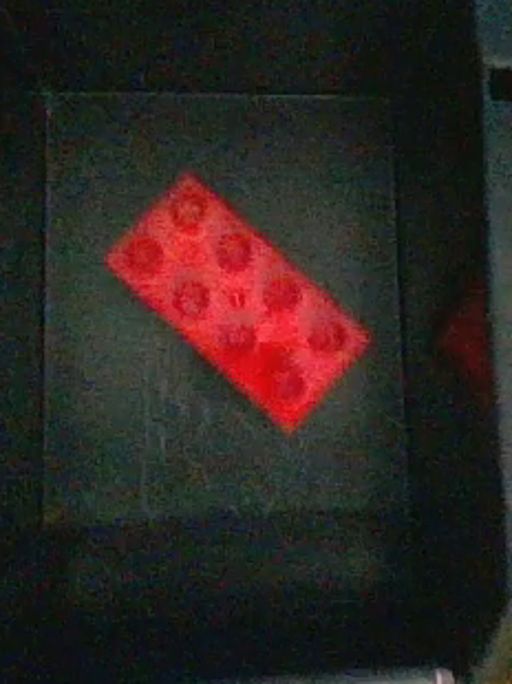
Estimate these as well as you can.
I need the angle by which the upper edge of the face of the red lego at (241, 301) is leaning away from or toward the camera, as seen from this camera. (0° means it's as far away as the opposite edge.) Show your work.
Normal (right, down, forward): [-0.01, -0.03, -1.00]
Result: Away by 5°
